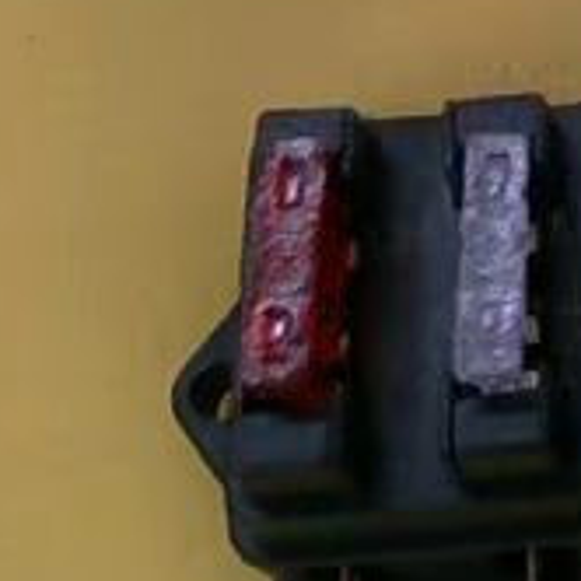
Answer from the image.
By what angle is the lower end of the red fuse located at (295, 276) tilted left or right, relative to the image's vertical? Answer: right by 1 deg
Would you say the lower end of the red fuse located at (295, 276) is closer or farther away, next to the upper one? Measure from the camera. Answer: closer
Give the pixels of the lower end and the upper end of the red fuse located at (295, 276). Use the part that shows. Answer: (298, 416) and (293, 138)
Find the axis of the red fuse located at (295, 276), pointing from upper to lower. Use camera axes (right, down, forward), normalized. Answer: (0.03, 0.90, -0.43)
